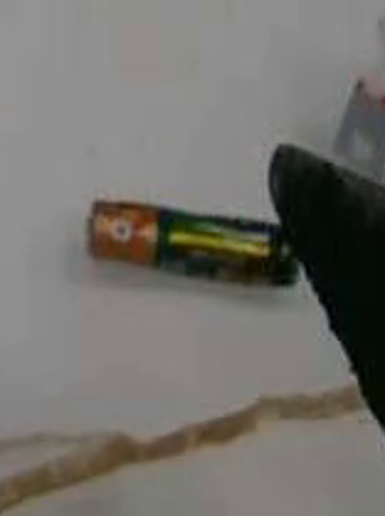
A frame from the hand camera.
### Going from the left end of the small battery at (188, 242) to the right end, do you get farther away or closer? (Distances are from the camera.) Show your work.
Ends: right (298, 260); left (88, 226)
Axis, left to right (right, down, forward): (0.98, 0.11, 0.15)
Result: Farther away.

